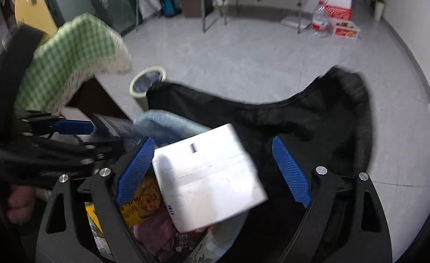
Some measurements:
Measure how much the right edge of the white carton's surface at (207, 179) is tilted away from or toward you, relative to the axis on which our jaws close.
Toward by 4°.
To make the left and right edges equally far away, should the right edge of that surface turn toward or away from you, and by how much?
Turn it away from me by 5°.
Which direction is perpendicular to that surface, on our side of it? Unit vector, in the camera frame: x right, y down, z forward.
(-0.05, -0.37, -0.93)
